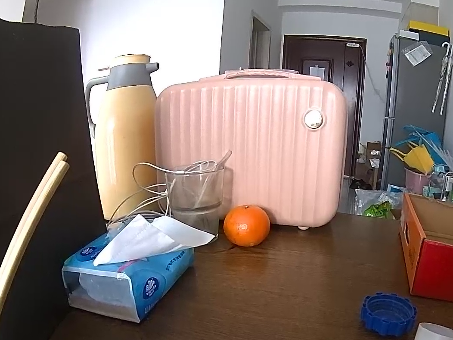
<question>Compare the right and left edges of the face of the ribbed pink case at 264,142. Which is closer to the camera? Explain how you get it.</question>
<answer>Normal (right, down, forward): [-0.30, 0.18, -0.94]
Result: right</answer>
